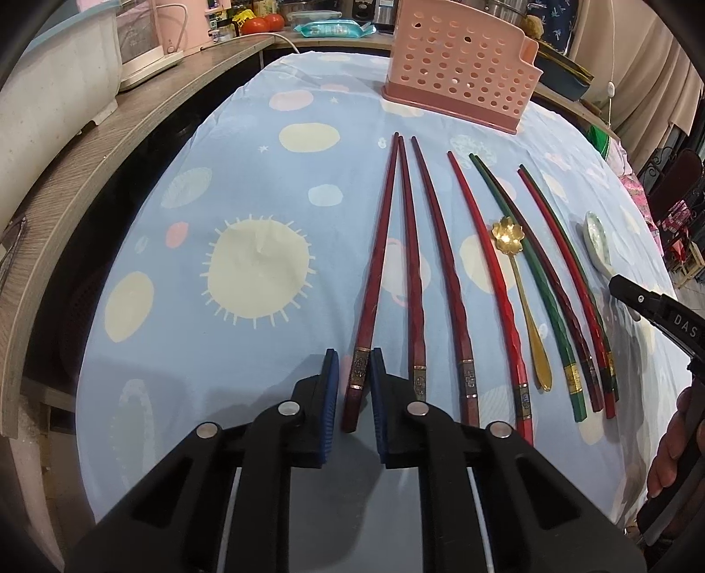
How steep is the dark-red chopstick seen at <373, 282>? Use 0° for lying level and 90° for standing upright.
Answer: 1 degree
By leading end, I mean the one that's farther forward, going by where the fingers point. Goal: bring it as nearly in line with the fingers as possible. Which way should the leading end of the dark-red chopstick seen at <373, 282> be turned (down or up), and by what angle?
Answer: Turn it 46 degrees down
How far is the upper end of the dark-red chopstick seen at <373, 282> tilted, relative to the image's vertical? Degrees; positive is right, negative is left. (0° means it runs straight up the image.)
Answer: 9
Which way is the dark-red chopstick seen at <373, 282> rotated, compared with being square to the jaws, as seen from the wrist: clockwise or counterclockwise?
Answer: Clockwise
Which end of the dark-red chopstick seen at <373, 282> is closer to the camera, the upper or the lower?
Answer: The lower end
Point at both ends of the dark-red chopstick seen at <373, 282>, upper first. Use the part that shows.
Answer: <396, 132> and <346, 432>
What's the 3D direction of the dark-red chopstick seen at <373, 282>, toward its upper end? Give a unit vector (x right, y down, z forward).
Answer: [0.18, -0.86, 0.48]
